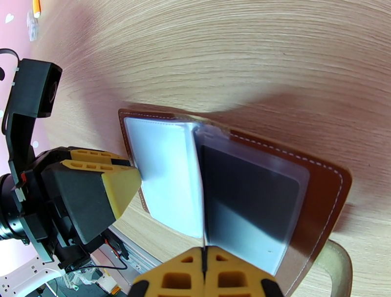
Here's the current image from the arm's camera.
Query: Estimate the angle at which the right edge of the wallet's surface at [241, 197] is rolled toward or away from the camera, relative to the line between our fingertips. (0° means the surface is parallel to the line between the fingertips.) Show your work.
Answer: Normal (right, down, forward): x=-0.62, y=0.33, z=-0.71
Line between the fingertips: x=1.00, y=-0.01, z=-0.03
Result: Toward by 37 deg.
